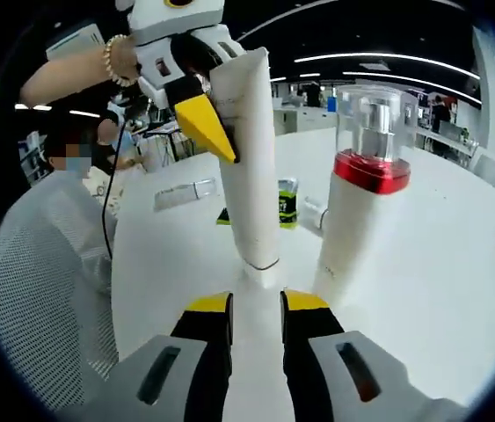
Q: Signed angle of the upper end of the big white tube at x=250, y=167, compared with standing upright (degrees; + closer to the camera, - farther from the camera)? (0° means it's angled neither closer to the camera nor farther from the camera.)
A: -2
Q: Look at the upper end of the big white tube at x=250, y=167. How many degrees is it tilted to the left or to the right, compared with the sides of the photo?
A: 6 degrees left
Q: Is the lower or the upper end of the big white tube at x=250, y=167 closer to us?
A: upper
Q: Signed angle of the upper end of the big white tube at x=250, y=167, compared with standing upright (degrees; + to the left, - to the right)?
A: -1
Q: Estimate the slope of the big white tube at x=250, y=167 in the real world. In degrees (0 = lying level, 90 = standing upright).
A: 88 degrees
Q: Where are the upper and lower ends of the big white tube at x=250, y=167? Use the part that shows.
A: x=239, y=50 and x=262, y=286
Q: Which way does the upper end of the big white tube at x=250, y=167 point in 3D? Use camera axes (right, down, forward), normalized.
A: x=-0.11, y=-0.86, z=-0.51
